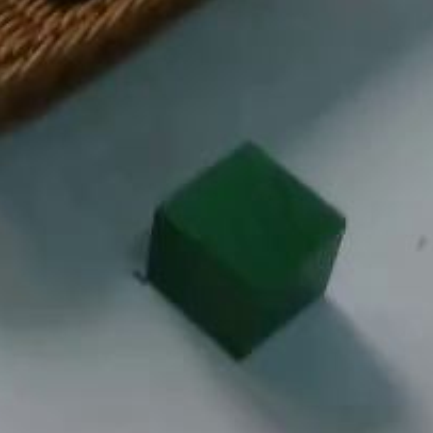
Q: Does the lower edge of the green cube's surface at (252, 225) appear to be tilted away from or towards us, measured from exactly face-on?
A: Towards.
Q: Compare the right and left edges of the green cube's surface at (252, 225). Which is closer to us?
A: Left.
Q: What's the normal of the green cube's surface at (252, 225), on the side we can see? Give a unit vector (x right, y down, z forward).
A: (0.13, -0.56, -0.82)
